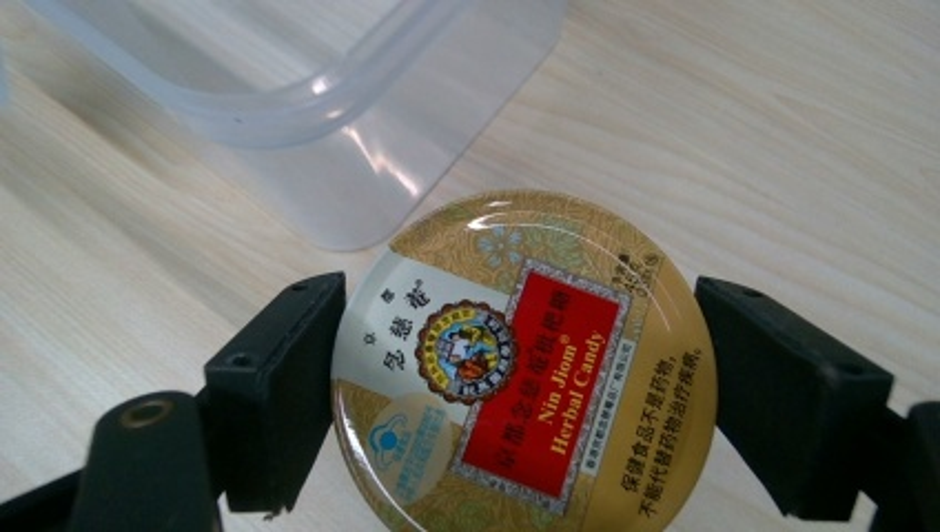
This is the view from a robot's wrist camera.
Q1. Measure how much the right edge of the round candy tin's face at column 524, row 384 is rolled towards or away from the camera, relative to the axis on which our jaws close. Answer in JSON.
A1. {"direction": "away", "degrees": 1}

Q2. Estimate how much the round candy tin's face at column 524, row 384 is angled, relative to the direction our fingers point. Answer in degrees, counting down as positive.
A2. -28

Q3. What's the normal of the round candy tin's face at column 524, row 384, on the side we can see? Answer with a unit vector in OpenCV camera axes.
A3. [0.03, -0.18, -0.98]

